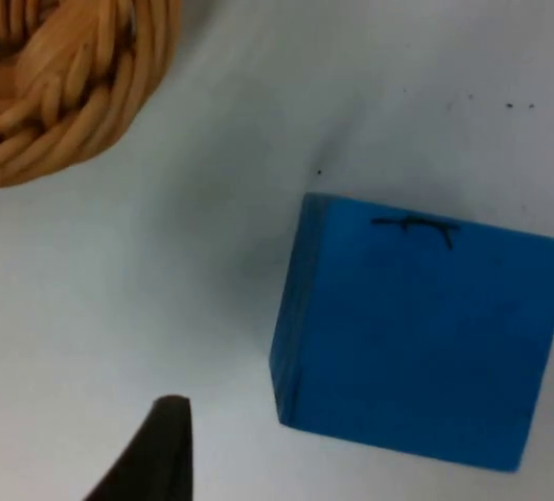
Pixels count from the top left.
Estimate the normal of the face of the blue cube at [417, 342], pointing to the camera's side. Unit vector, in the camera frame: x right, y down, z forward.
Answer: (0.06, 0.05, -1.00)
